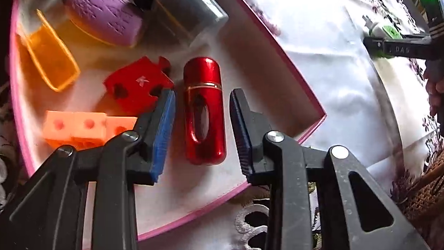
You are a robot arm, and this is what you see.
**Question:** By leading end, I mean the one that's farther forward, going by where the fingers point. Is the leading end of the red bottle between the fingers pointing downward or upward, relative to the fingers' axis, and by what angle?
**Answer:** 44° upward.

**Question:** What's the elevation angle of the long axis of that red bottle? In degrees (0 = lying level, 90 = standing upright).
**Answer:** 7°.

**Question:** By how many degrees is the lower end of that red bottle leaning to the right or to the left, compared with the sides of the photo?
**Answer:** 3° to the right.

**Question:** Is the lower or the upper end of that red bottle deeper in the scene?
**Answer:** The upper end.

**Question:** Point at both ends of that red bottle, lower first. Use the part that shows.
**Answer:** (207,164) and (201,57)

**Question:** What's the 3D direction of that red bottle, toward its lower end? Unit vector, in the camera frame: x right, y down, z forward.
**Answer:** (0.07, 0.99, -0.13)

